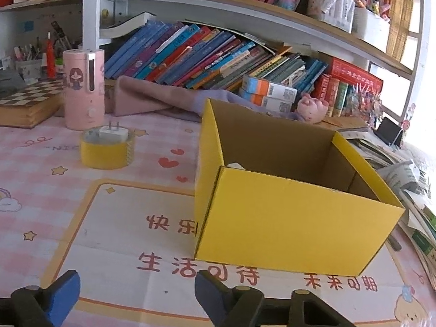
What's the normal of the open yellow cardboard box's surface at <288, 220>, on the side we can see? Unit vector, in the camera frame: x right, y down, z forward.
(0.07, 0.50, -0.86)
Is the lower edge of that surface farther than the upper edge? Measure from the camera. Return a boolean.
true
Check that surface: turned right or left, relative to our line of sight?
right
